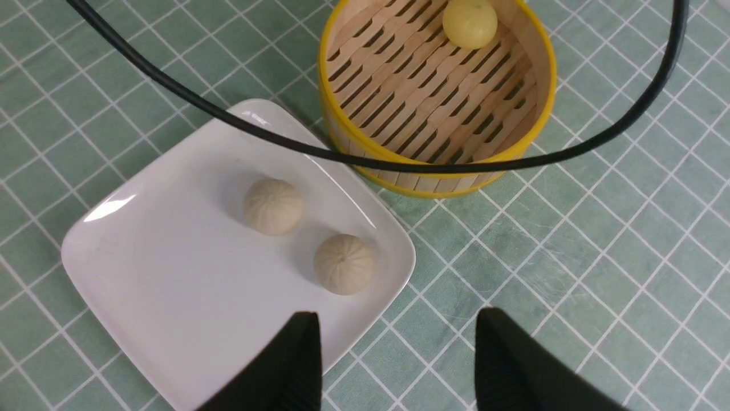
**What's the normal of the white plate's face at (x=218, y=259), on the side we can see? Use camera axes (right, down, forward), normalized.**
(0.06, -0.33, -0.94)

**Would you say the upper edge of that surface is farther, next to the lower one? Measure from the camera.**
Yes.

